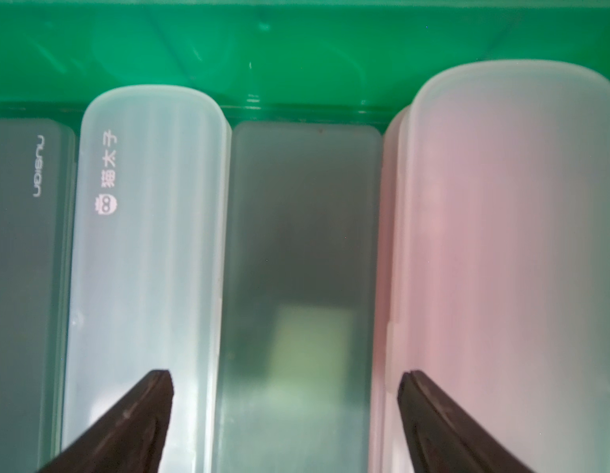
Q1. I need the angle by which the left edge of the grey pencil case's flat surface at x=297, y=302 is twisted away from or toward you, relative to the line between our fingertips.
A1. away by 4°

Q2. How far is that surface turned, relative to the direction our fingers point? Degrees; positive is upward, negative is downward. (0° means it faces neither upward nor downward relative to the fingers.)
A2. 29

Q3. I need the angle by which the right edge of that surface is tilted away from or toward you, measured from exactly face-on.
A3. toward by 3°

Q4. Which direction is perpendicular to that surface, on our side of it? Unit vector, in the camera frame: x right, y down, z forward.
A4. x=-0.03, y=-0.05, z=-1.00

